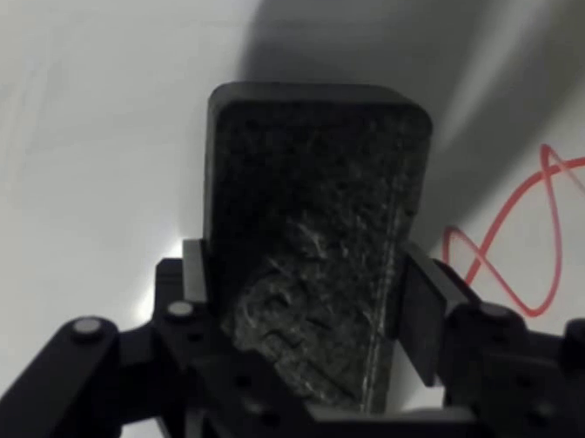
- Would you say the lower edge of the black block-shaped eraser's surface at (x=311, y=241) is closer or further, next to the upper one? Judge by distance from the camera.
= further
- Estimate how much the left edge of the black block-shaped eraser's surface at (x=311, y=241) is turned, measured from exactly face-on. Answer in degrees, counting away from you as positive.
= -12
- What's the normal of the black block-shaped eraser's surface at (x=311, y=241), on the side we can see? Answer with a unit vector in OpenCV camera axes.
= x=0.16, y=0.30, z=-0.94
